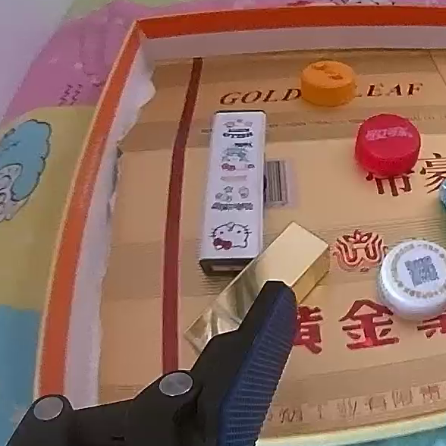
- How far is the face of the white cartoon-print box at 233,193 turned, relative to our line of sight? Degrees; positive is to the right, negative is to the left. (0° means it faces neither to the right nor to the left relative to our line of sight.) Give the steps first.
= Normal (right, down, forward): x=-0.13, y=-0.53, z=-0.84
Result: -7
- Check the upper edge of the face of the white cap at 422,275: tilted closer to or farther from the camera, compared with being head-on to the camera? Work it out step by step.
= Normal (right, down, forward): x=-0.17, y=-0.56, z=-0.81
Result: Farther
